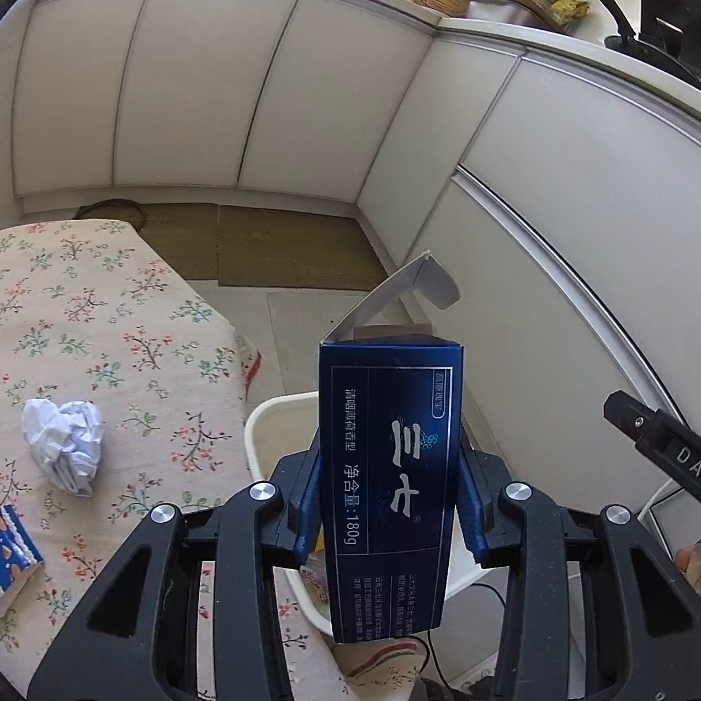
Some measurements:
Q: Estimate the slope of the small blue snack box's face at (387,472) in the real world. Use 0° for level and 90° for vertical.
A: 43 deg.
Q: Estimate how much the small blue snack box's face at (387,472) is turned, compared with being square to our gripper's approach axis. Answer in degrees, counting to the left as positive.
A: -11
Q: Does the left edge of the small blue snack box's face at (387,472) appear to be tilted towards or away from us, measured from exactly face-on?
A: Towards us.
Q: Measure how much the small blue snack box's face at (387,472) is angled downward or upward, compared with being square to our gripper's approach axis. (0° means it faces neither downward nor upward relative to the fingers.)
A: Upward by 17 deg.
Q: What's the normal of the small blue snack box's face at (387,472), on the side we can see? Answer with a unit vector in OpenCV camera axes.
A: (0.07, -0.01, -1.00)
